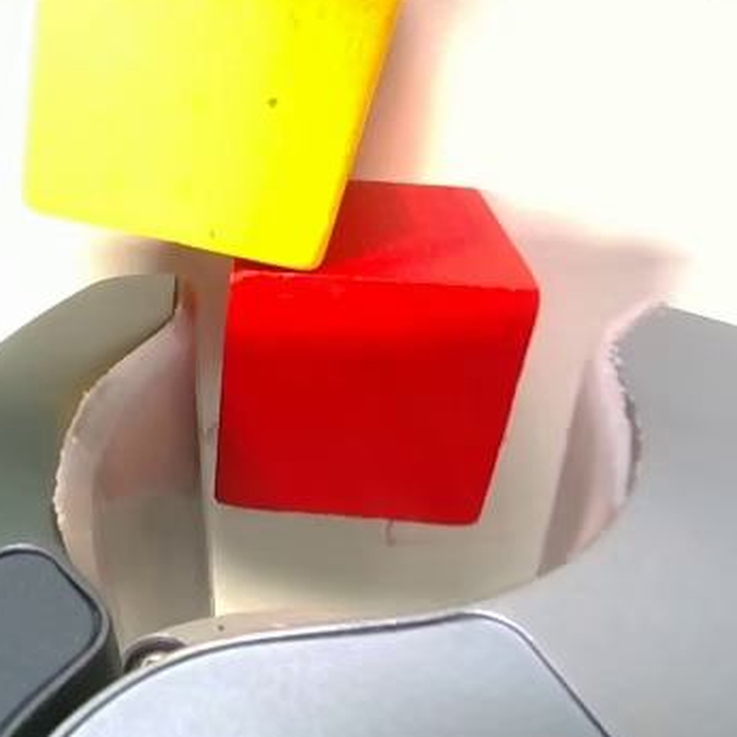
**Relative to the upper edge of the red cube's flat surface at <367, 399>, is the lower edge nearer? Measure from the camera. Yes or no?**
no

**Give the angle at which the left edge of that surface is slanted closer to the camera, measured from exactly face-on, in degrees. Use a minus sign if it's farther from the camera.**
4

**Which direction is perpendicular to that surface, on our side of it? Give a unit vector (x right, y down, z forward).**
[0.07, 0.42, -0.90]

